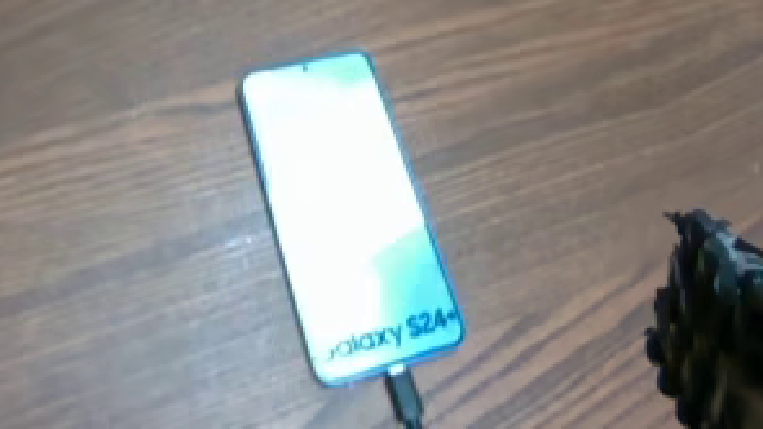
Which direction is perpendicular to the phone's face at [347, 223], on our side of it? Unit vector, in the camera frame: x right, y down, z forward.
(0.19, -0.26, -0.95)
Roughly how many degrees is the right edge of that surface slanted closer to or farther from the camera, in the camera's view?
farther by 10 degrees
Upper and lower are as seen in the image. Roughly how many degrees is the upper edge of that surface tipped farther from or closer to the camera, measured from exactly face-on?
farther by 15 degrees
